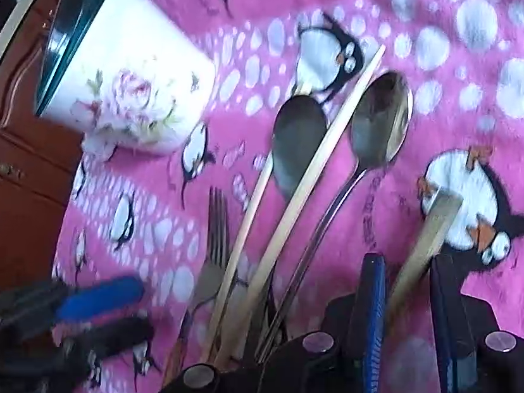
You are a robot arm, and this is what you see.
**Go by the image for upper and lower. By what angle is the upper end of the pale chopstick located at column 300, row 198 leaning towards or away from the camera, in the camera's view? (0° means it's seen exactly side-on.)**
towards the camera by 8 degrees

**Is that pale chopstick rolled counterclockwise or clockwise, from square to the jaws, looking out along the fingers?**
clockwise

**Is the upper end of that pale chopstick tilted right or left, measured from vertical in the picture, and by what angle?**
right by 27 degrees

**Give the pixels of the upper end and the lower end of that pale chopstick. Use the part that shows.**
column 384, row 46 and column 226, row 354

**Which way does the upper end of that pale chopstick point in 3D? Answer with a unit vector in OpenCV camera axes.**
x=0.45, y=-0.88, z=-0.16

